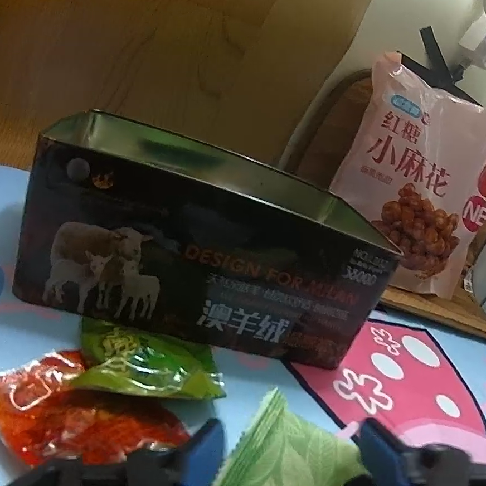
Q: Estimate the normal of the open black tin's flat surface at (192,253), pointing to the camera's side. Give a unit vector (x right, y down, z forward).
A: x=0.15, y=0.40, z=-0.90
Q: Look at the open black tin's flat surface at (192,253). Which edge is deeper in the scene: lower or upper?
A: Lower.
